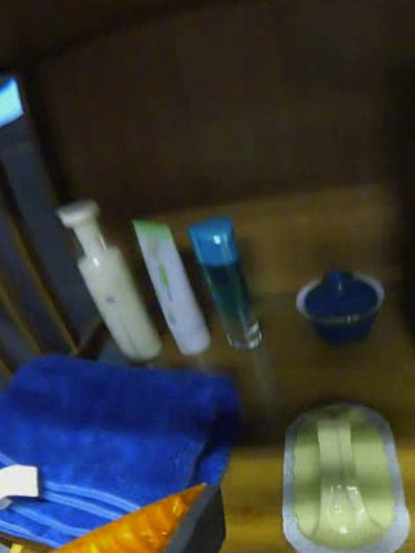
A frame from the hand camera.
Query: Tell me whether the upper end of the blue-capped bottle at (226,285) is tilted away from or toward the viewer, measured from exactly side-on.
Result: Toward the viewer.
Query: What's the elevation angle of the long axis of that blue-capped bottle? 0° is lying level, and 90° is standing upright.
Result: 87 degrees.
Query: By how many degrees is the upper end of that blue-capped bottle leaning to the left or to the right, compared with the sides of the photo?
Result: To the left by 19 degrees.
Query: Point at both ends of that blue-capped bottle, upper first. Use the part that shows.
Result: (205,220) and (249,349)
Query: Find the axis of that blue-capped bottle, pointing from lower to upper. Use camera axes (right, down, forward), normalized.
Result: [-0.27, -0.83, -0.49]
